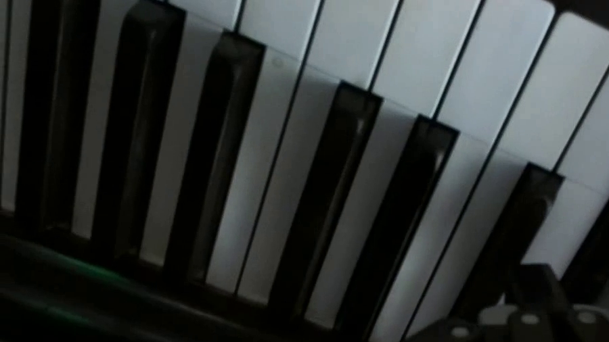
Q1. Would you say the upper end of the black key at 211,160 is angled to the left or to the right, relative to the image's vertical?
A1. Right

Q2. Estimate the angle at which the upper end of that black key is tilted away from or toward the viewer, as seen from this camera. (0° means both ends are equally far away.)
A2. Toward by 26°

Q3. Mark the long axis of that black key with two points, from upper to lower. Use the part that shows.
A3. 242,37 and 180,281

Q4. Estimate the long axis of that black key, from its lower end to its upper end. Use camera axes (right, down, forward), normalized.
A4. [0.31, -0.87, -0.38]

